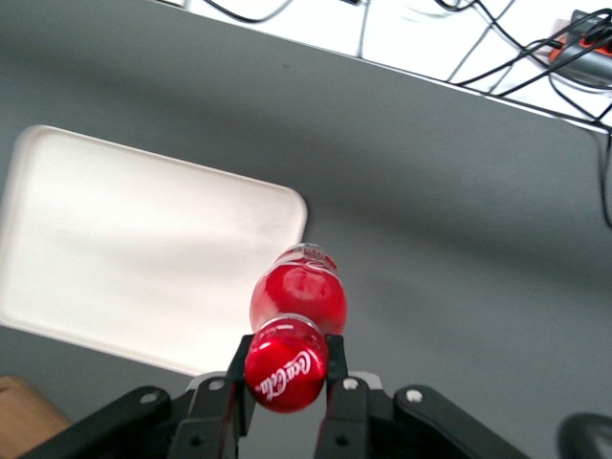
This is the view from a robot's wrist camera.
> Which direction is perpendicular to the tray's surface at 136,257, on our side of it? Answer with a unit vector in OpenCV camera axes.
x=0.00, y=0.04, z=-1.00
